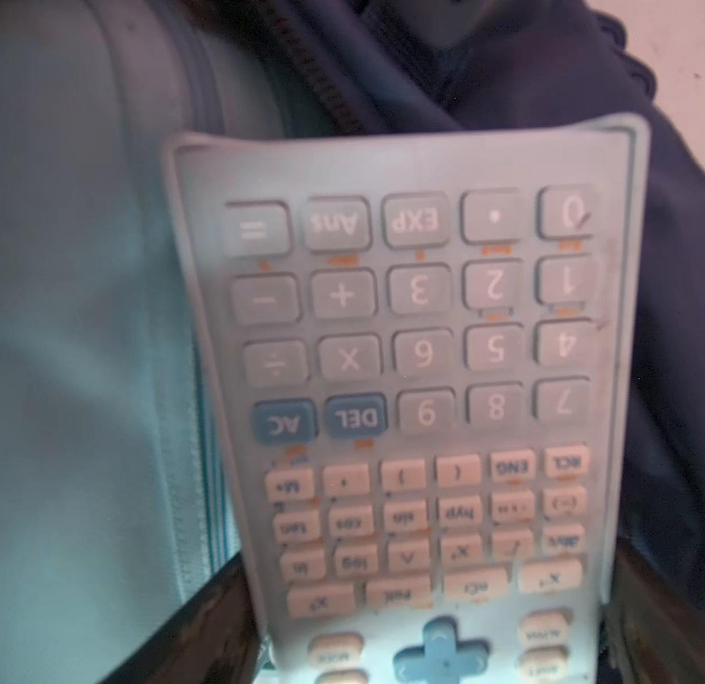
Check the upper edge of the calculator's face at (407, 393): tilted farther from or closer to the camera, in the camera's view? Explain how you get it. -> Normal (right, down, forward): x=-0.15, y=0.22, z=-0.96
Result: Closer to the camera.
